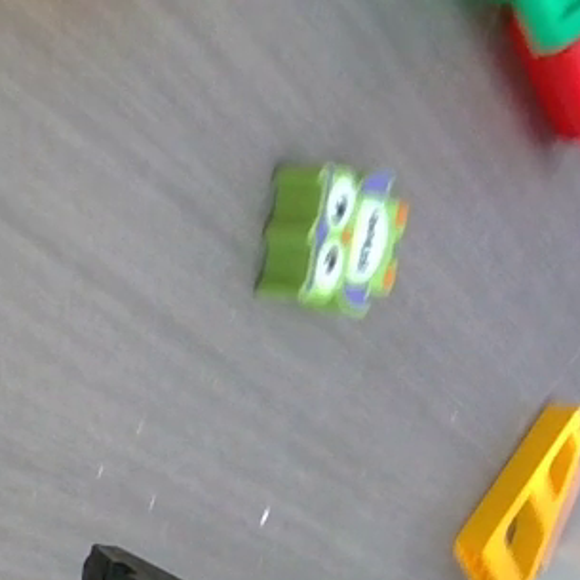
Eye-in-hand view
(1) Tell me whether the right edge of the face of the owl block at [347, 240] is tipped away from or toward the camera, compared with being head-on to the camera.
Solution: away from the camera
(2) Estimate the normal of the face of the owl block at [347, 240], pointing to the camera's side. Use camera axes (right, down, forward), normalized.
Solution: [0.86, 0.09, -0.50]
